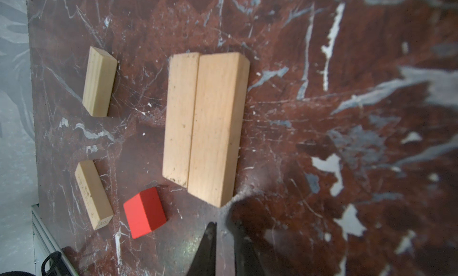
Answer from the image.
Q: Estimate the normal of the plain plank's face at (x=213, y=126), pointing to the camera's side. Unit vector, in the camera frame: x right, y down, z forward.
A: (-0.48, 0.06, -0.87)
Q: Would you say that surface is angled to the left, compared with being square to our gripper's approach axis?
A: Yes.
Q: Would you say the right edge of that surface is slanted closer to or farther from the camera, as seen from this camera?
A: Closer to the camera.
